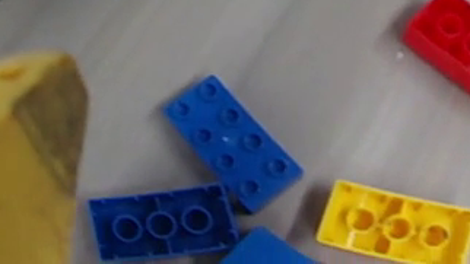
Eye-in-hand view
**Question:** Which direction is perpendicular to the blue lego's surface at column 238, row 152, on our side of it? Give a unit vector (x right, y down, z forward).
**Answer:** [-0.08, -0.29, -0.95]

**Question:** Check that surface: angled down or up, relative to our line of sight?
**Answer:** up

